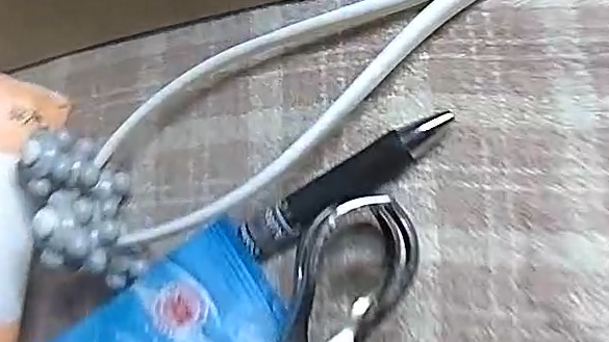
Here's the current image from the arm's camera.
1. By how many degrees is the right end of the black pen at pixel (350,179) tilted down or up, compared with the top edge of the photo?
32 degrees up
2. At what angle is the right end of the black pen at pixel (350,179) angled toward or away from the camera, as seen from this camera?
7 degrees toward
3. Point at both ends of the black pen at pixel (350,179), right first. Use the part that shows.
(453,115) and (247,244)
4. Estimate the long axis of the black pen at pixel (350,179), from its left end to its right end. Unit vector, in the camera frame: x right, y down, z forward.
(0.83, -0.53, -0.17)
